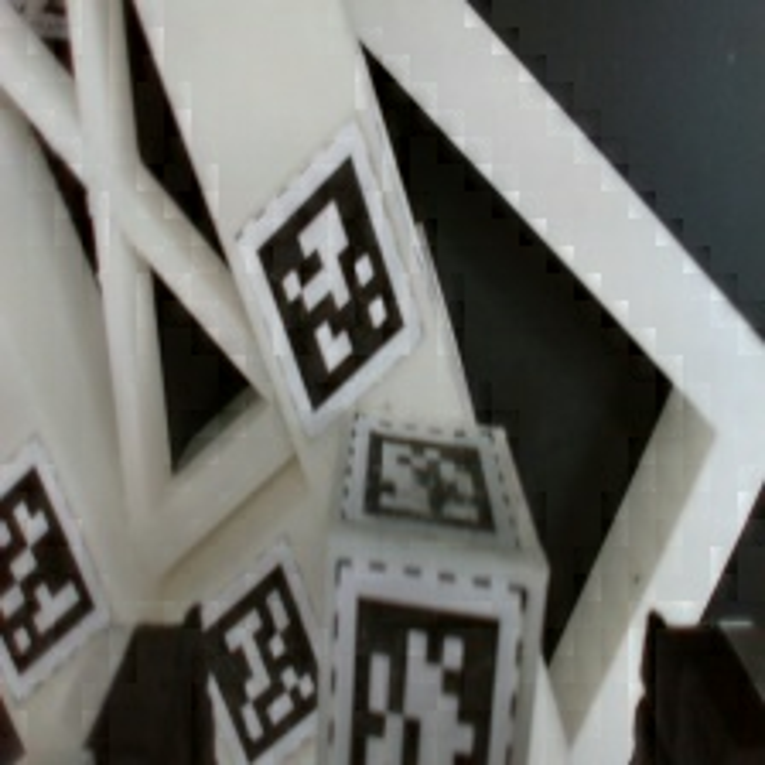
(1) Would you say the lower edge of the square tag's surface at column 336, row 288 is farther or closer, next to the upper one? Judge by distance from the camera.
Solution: Farther.
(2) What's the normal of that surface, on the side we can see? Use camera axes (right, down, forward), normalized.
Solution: [-0.03, 0.29, -0.96]
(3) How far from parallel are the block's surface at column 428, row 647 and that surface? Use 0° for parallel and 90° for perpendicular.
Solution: 1 degree.
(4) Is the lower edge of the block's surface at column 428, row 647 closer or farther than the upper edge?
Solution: Farther.
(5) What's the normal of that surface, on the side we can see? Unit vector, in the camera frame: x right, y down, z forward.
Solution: [-0.04, 0.29, -0.95]
